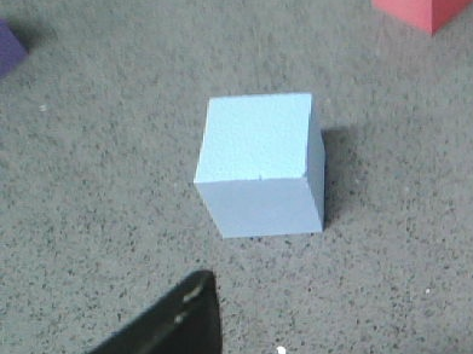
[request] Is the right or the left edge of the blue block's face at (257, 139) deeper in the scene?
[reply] Left.
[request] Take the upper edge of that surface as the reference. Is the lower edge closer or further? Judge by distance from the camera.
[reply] Closer.
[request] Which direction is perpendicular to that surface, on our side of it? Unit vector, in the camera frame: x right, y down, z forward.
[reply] (-0.24, -0.58, -0.78)
